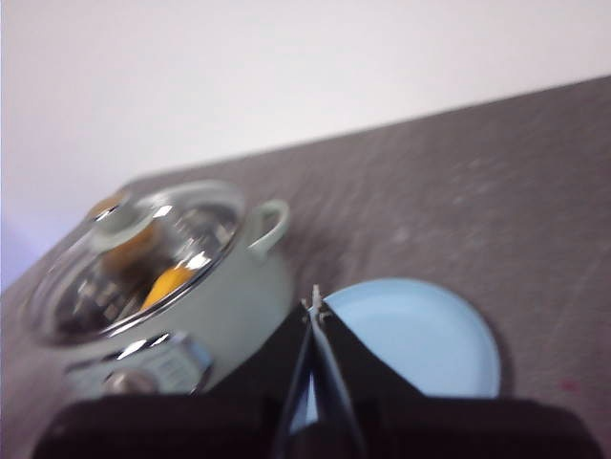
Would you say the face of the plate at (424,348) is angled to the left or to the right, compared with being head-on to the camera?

to the left

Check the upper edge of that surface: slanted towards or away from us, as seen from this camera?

away from us

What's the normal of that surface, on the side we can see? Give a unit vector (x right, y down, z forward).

x=-0.39, y=-0.74, z=-0.54

